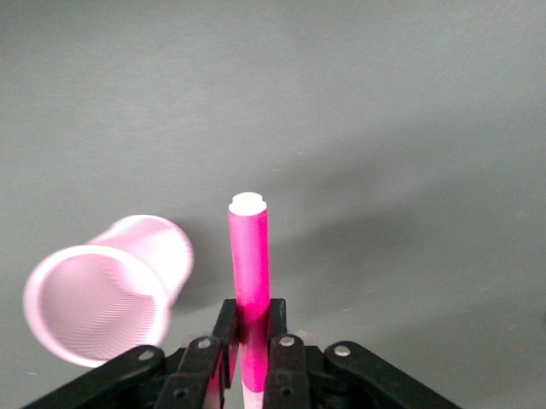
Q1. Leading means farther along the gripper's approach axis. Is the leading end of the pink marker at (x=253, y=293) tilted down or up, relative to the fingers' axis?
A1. down

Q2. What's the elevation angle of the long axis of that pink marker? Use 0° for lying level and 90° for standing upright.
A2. 8°

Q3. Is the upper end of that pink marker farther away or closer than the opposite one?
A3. closer

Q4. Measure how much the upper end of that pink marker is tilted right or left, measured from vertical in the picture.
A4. 2° left

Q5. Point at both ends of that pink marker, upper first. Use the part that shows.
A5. (x=249, y=192) and (x=256, y=408)

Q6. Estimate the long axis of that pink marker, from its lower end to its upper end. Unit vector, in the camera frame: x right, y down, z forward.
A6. x=0.00, y=-0.94, z=-0.35

